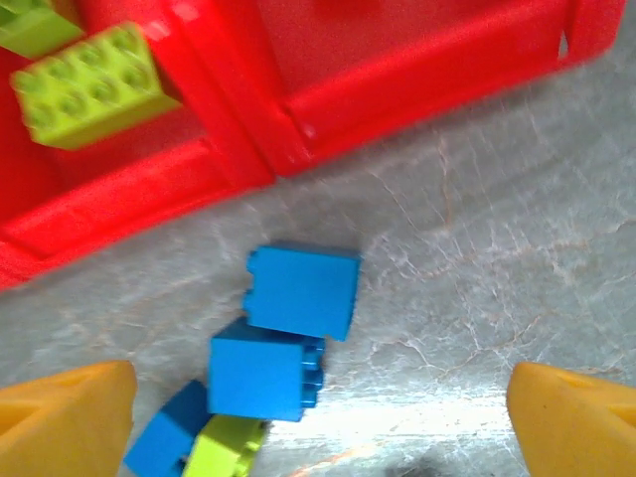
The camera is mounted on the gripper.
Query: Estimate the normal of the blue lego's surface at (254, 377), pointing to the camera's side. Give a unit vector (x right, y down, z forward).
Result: (-0.17, 0.07, -0.98)
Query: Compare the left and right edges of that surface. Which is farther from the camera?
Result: left
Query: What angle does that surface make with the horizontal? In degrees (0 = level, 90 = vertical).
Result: 1°
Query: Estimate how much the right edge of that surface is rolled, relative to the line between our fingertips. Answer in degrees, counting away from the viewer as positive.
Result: -9
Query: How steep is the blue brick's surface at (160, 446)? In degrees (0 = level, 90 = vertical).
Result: 1°
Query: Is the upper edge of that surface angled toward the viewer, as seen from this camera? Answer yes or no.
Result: yes
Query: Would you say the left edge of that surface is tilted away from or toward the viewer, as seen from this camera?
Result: away
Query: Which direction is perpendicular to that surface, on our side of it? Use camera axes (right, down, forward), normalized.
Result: (-0.19, 0.09, -0.98)
